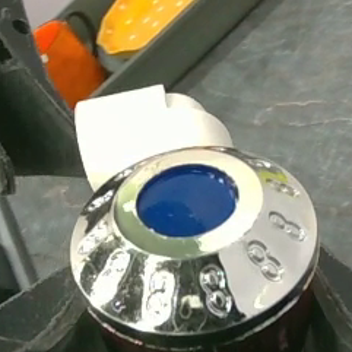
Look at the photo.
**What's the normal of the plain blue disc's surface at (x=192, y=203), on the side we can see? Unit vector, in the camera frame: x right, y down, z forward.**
[-0.20, -0.73, -0.65]

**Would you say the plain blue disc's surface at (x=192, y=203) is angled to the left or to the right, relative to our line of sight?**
to the left

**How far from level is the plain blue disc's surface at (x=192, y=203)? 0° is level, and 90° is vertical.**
24°

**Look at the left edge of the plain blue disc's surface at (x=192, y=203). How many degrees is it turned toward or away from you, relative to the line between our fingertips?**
9° away from me

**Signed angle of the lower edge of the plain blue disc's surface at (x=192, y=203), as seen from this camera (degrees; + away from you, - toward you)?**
-45

